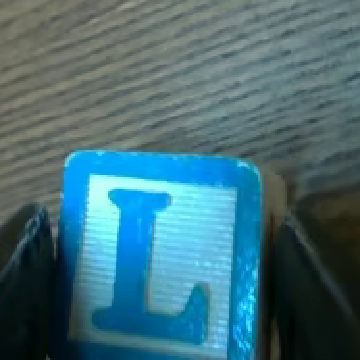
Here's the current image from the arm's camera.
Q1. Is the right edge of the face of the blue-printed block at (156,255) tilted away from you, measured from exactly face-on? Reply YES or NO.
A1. NO

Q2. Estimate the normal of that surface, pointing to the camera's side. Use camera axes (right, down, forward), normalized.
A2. [-0.24, -0.10, -0.97]

